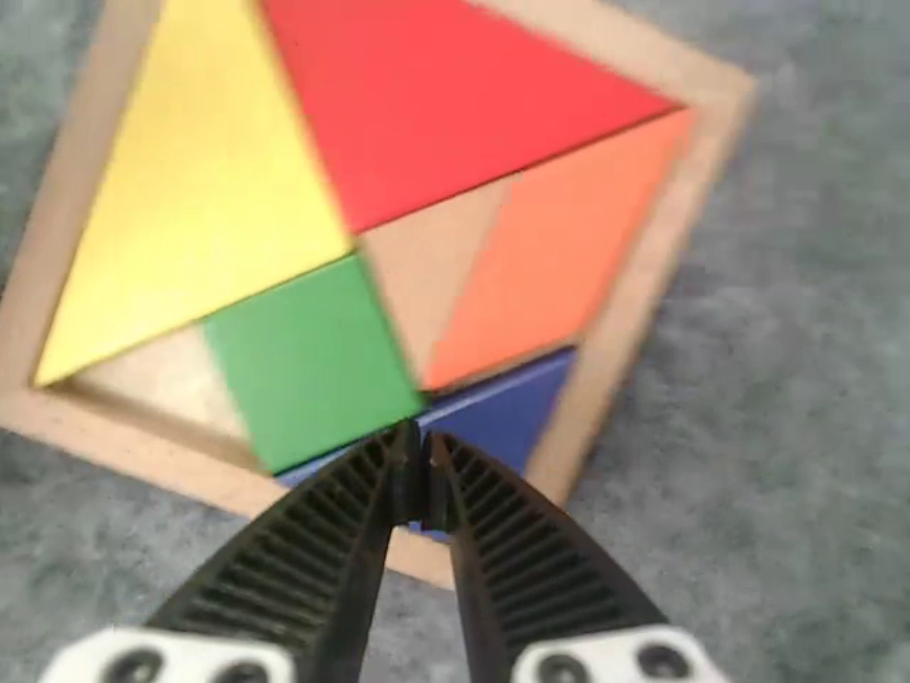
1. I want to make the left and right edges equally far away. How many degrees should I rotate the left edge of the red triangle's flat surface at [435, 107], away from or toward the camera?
turn it away from the camera by 1 degree
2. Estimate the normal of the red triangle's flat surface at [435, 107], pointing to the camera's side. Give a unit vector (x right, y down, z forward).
x=0.05, y=0.18, z=-0.98
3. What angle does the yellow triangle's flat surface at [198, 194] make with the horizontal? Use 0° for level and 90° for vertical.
2 degrees
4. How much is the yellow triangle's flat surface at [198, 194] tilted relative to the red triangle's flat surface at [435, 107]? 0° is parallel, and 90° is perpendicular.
1 degree
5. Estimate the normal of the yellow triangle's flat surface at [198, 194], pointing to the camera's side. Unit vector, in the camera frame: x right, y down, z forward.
x=0.03, y=0.18, z=-0.98
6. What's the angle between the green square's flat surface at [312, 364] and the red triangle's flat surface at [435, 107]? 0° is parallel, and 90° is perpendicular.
2 degrees
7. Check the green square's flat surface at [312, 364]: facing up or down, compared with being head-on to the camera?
down
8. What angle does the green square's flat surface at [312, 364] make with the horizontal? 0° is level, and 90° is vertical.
1 degree
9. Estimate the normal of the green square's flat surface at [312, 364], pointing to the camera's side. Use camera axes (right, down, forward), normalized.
x=0.02, y=0.15, z=-0.99
